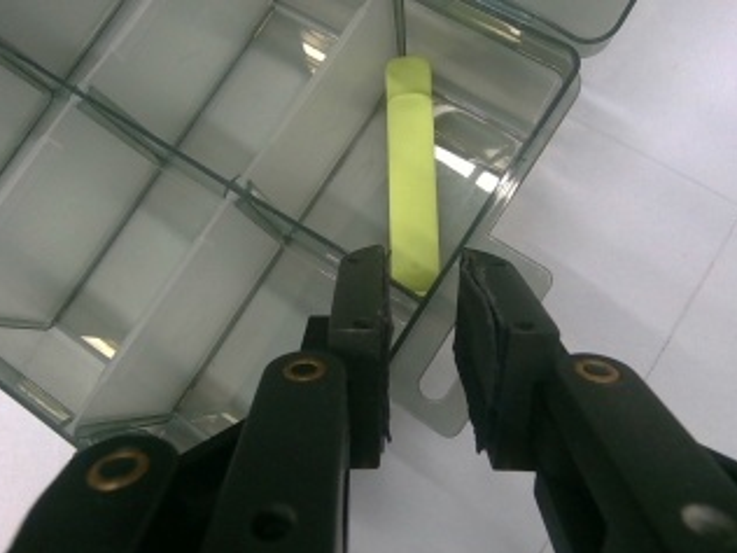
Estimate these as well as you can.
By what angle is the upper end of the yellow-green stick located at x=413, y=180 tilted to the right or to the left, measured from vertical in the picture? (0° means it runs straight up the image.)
2 degrees to the left.
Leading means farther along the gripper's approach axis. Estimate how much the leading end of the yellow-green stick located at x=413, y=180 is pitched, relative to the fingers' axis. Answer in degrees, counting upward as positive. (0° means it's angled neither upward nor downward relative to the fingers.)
63
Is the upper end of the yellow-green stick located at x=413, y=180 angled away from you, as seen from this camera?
Yes.
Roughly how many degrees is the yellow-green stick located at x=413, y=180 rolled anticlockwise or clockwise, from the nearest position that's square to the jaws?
2 degrees anticlockwise.
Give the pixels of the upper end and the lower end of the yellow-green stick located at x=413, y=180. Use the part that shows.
x=408, y=57 and x=417, y=293
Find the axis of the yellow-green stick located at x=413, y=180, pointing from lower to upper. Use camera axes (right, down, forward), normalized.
(-0.02, -0.99, 0.16)
